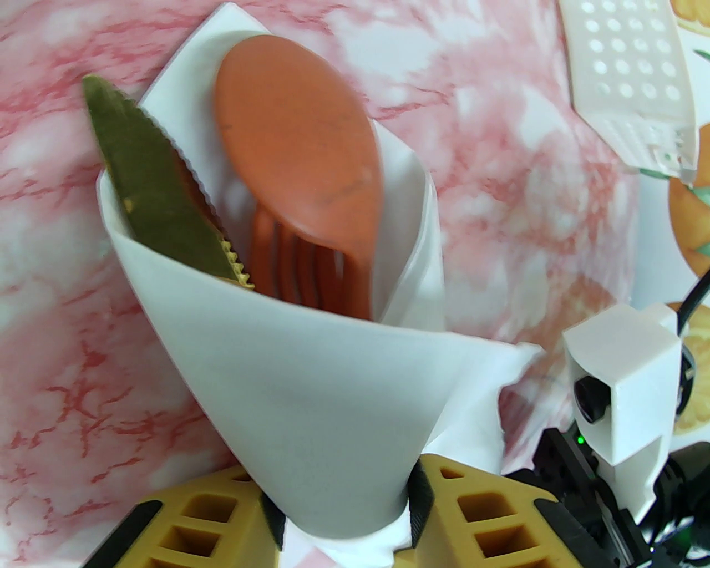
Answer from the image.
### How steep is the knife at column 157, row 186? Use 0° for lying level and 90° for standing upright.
22°.

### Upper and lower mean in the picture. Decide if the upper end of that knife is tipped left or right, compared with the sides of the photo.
Left.

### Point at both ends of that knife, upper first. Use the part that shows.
column 86, row 75 and column 241, row 297

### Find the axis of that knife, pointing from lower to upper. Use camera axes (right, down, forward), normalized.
x=-0.60, y=-0.77, z=-0.21

